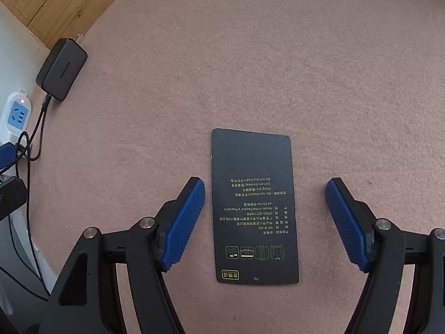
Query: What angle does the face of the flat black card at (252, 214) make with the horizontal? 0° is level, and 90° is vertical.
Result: 1°
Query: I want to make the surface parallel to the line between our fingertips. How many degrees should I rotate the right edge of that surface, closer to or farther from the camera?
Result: turn it 4° farther from the camera
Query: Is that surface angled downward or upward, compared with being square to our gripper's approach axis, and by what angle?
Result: 35° upward
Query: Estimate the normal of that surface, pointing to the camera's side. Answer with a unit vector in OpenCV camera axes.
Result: x=-0.25, y=-0.16, z=-0.95
